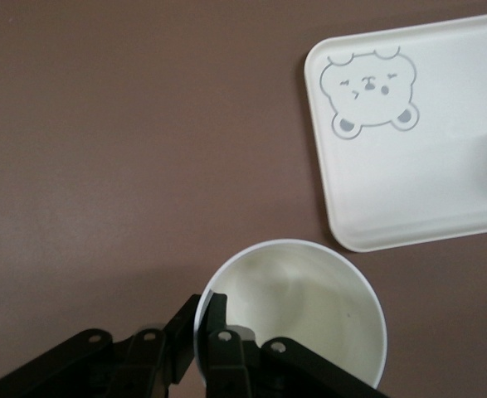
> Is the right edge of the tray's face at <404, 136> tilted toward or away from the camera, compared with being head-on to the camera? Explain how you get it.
Normal (right, down, forward): (0.08, -0.05, -1.00)
Result: away from the camera
